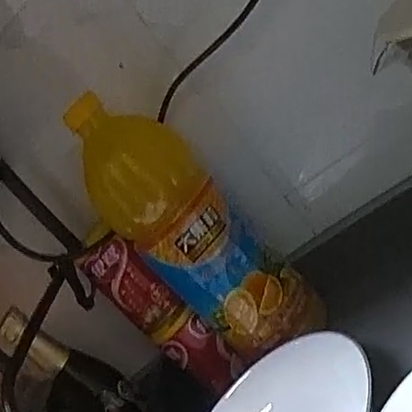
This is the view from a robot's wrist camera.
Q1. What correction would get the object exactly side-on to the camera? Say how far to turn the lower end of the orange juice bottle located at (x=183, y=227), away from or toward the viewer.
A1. turn it toward the viewer by 7°

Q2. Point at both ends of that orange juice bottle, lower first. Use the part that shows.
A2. (x=299, y=351) and (x=77, y=98)

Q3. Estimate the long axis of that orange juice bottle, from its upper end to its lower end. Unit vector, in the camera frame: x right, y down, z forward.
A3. x=0.67, y=0.73, z=0.12

